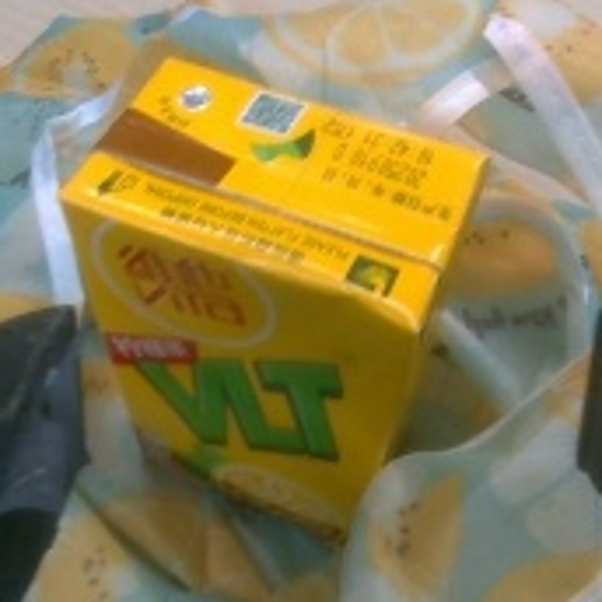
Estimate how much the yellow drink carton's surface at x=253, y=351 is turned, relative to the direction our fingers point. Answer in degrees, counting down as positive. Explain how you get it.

Normal (right, down, forward): x=-0.36, y=0.70, z=-0.61
Fingers: x=-0.05, y=-0.31, z=0.95
Result: 32

